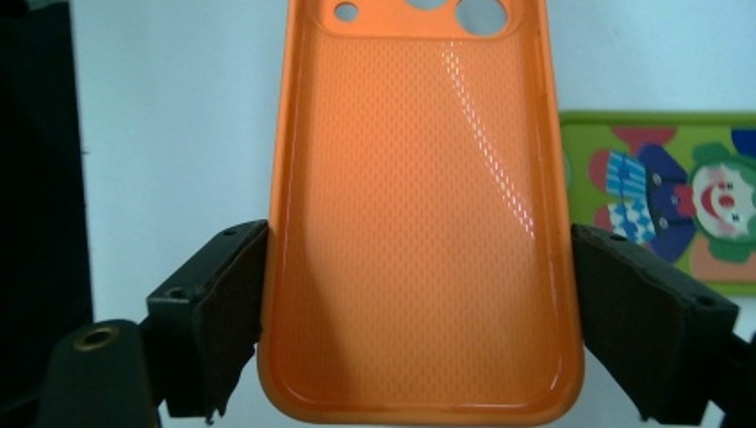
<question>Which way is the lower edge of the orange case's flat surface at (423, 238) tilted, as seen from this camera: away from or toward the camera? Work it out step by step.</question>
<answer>Normal (right, down, forward): x=0.00, y=-0.26, z=-0.97
Result: Toward</answer>
